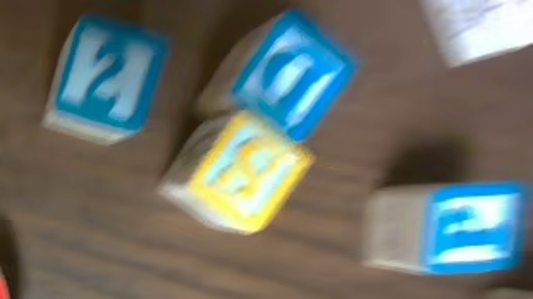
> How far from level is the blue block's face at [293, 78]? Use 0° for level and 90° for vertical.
1°
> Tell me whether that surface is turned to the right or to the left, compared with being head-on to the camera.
to the right
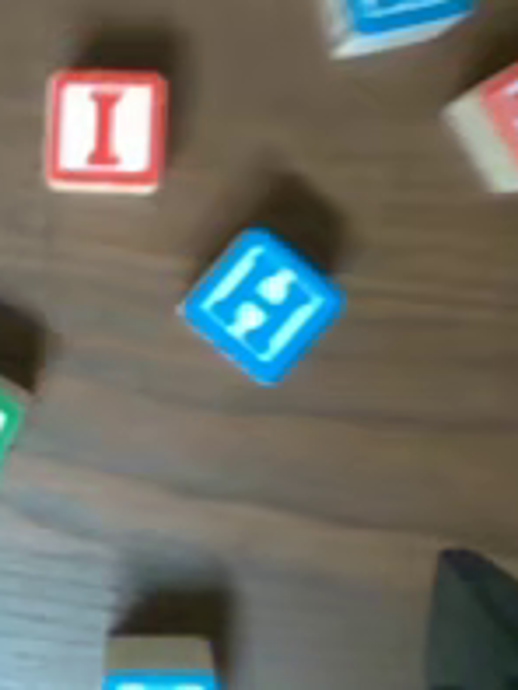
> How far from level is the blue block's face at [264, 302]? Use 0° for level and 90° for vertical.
1°
